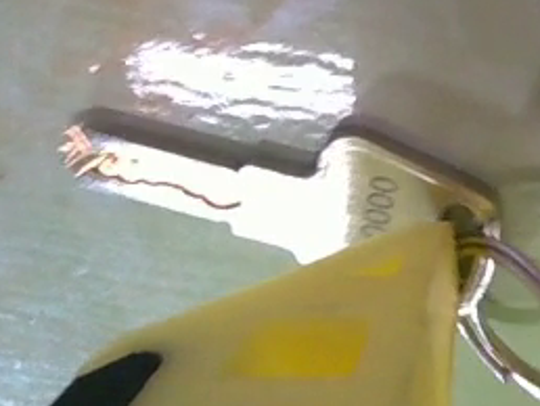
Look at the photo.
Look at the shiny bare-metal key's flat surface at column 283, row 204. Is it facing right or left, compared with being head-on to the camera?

left

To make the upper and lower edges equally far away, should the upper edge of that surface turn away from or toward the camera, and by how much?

turn it 44° away from the camera

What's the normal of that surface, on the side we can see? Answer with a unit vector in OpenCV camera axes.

x=-0.38, y=0.64, z=-0.67

